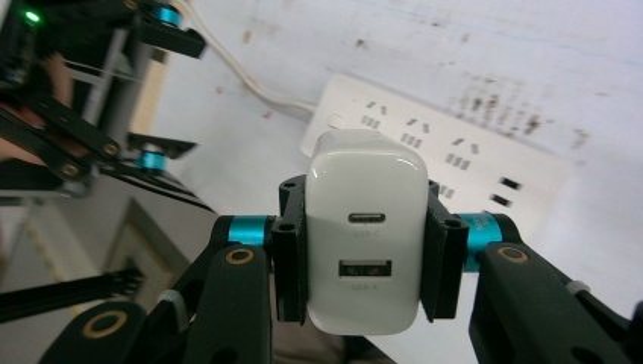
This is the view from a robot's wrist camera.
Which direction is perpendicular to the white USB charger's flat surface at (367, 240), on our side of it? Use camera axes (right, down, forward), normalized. [-0.02, 0.24, -0.97]
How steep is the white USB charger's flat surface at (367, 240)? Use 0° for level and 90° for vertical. 33°
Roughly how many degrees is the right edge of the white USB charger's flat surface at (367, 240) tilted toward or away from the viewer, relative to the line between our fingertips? 2° toward the viewer
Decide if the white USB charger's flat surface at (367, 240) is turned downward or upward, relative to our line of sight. Downward
